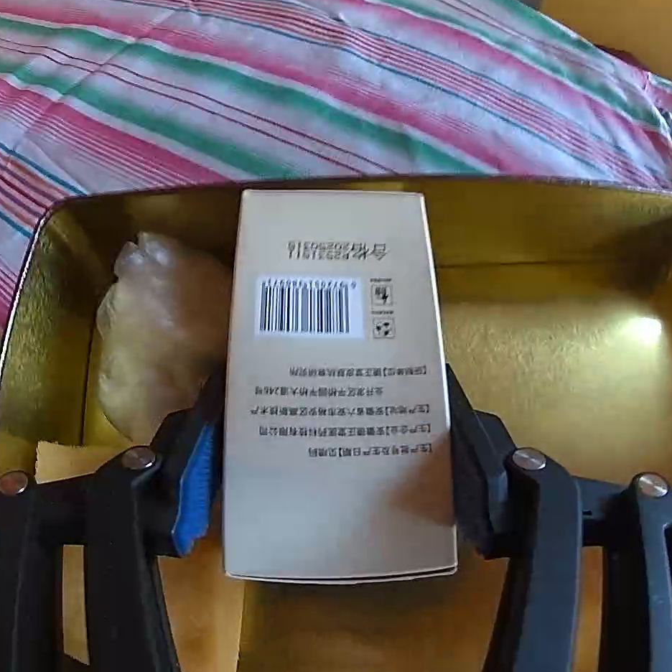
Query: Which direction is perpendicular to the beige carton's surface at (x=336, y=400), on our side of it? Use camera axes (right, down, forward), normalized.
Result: x=0.05, y=-0.31, z=-0.95
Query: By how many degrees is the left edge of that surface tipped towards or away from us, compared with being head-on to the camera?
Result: Towards by 3 deg.
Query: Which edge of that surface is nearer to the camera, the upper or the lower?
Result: Lower.
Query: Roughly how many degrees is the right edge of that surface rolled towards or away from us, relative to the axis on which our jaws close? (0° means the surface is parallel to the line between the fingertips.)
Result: Away by 1 deg.
